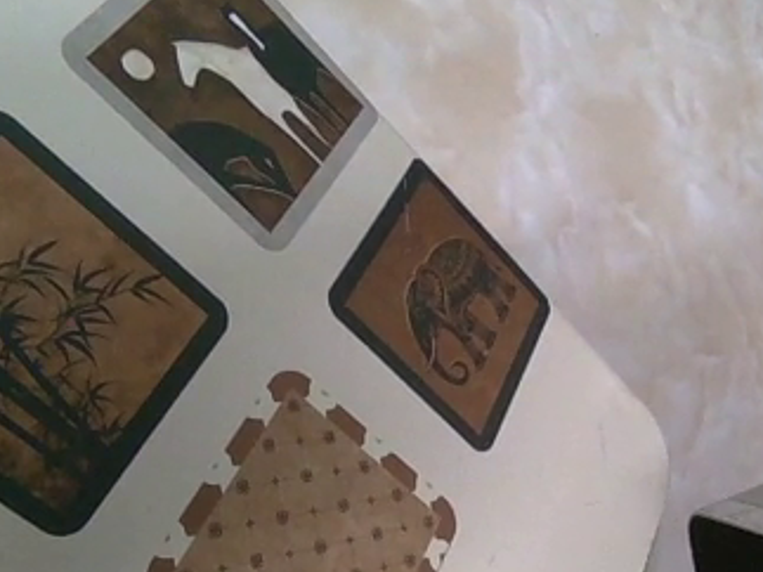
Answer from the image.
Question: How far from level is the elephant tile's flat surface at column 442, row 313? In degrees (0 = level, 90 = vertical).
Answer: 1°

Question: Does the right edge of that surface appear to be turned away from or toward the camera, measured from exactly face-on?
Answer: Away

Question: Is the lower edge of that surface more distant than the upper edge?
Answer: No

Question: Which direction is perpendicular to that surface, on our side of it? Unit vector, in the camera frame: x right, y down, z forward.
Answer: (0.60, -0.29, -0.74)

